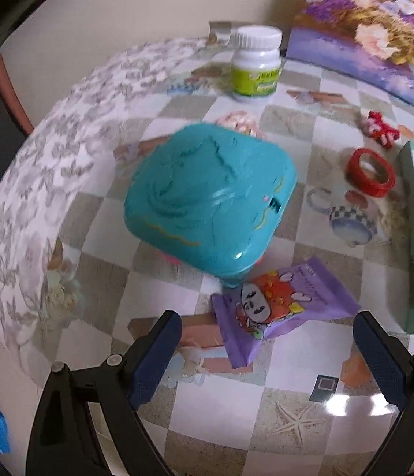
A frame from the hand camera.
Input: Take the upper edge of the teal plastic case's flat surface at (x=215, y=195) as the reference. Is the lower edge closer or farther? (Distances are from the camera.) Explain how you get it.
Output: Normal (right, down, forward): [-0.09, -0.30, -0.95]
Result: closer
